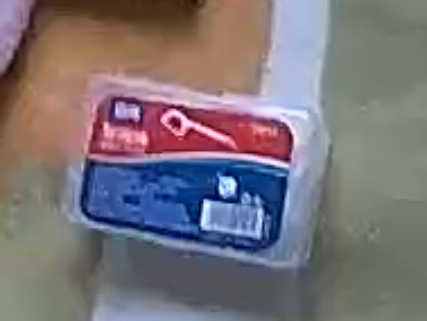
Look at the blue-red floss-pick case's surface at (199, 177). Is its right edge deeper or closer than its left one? closer
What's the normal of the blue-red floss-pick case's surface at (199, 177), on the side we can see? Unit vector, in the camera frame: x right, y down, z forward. x=-0.30, y=-0.09, z=-0.95
